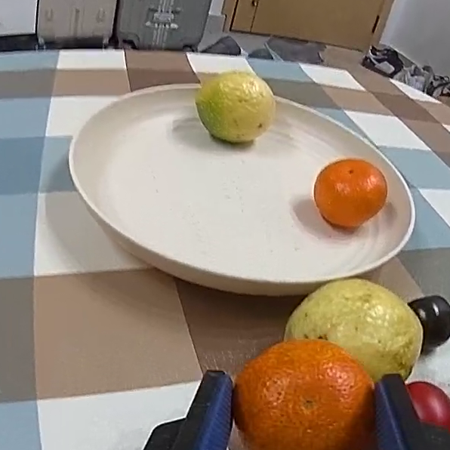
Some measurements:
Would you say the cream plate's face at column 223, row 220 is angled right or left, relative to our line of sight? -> right
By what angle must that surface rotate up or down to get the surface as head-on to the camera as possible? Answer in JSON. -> {"turn": "down", "degrees": 51}
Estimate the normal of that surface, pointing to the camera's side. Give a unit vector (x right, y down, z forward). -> (0.18, -0.76, -0.63)
